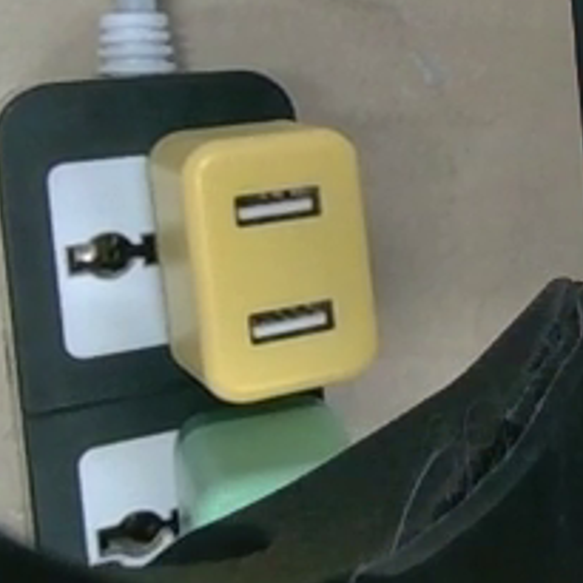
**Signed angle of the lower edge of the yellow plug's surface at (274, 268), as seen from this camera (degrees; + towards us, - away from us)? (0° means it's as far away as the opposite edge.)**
-6

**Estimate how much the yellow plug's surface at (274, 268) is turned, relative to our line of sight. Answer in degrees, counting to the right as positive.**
13

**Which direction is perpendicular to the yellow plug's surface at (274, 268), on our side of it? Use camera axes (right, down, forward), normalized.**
[0.24, 0.11, -0.96]

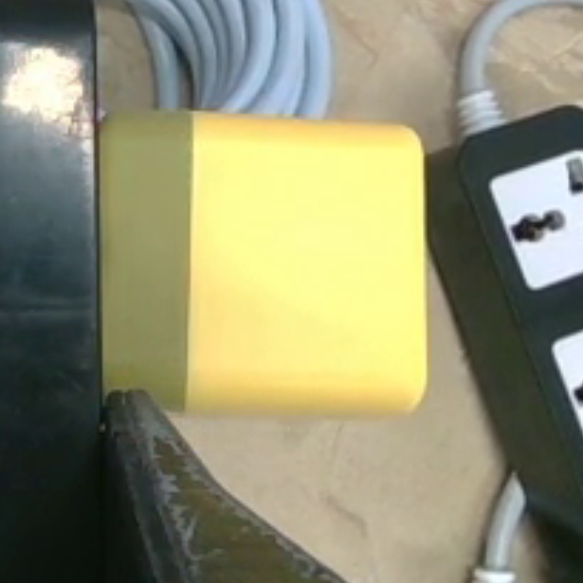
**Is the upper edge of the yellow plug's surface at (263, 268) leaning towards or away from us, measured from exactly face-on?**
away

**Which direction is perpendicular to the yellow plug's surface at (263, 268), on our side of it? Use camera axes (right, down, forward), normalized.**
[0.23, -0.14, -0.96]

